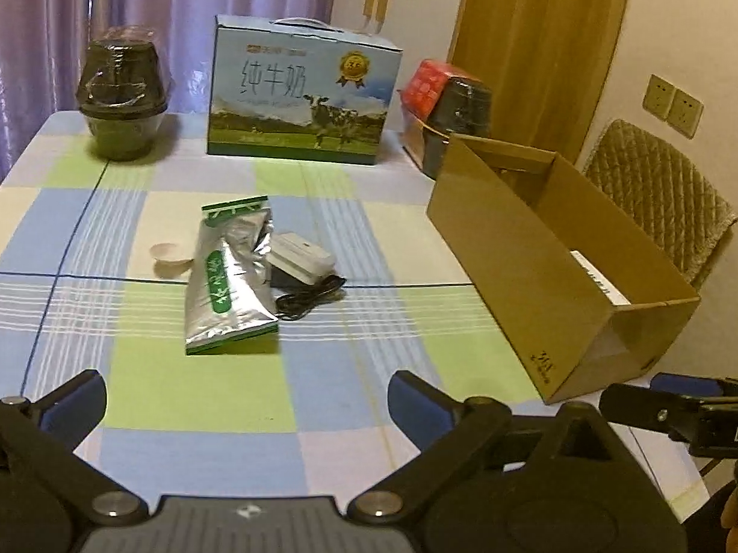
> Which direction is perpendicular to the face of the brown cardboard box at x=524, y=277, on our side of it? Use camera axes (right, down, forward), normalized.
[-0.92, 0.02, -0.39]
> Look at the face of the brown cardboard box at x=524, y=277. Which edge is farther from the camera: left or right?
The left edge.
